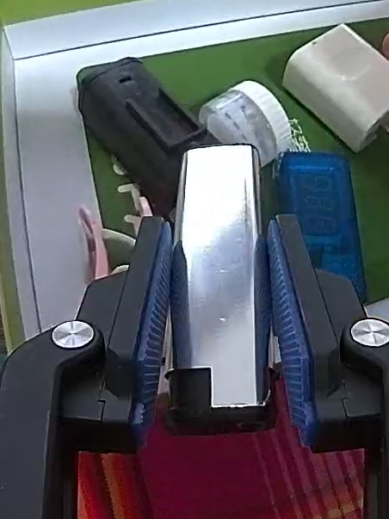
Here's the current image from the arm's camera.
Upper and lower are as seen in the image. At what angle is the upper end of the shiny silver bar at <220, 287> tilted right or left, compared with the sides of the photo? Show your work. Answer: Ends: upper <218, 146>; lower <223, 428>
Result: 1° left
